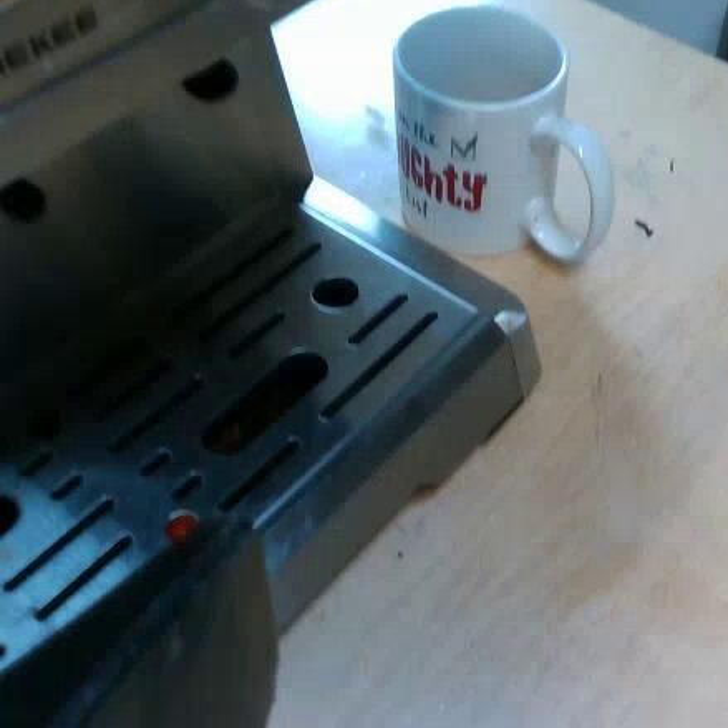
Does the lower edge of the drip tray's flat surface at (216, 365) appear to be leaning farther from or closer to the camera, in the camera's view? Closer to the camera.
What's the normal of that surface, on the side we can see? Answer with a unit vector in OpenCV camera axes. (-0.06, -0.62, -0.78)
